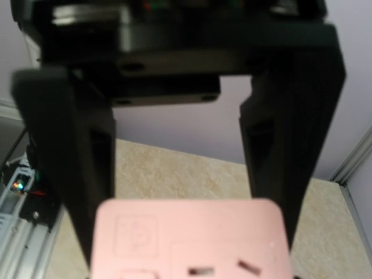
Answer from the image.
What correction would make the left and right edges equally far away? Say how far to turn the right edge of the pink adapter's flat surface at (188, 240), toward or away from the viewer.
turn it 3° toward the viewer

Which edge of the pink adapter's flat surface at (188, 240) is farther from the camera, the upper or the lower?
upper

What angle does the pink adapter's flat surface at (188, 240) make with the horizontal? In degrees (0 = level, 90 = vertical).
19°

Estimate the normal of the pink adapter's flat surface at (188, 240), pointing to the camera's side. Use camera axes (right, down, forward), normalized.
(0.05, -0.56, -0.83)

